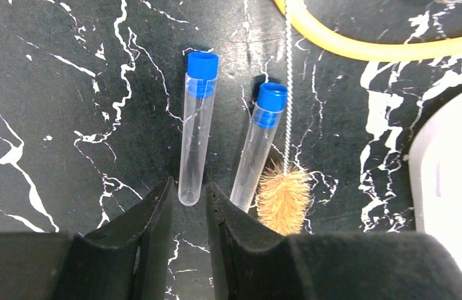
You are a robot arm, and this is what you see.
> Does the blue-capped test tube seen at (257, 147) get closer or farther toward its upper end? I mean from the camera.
closer
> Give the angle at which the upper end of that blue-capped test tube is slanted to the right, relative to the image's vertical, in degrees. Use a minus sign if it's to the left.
18
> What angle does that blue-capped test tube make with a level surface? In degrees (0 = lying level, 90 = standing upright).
2°
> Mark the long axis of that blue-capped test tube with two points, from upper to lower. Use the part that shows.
(277, 83) and (237, 208)
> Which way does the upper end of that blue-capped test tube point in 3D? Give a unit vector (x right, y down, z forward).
(0.20, -0.80, -0.57)
